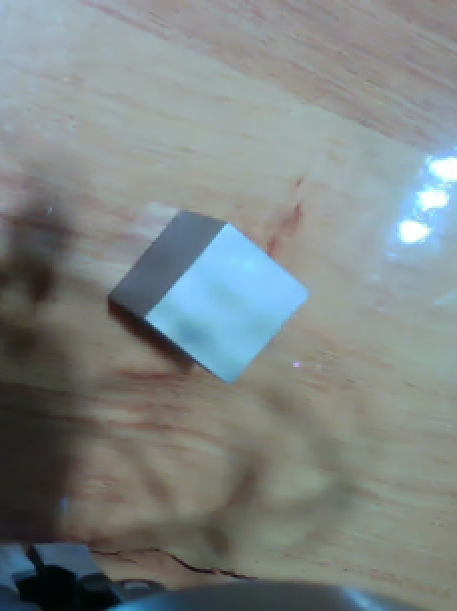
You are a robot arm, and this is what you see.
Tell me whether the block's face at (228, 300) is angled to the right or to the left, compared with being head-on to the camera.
to the right

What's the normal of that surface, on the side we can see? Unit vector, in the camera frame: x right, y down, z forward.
[0.39, 0.21, -0.90]

